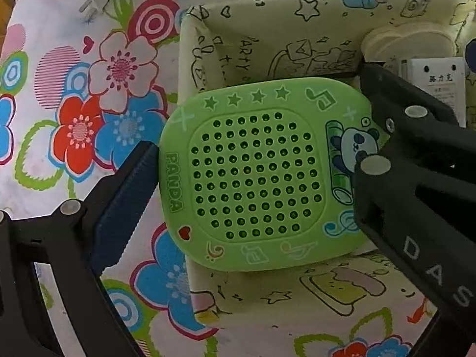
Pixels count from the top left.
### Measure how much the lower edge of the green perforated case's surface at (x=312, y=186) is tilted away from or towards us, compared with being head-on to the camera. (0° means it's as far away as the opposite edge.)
0 degrees.

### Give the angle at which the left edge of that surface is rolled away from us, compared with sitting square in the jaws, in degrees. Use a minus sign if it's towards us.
1

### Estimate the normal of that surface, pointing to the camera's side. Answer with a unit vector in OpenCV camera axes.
[-0.12, -0.03, -0.99]

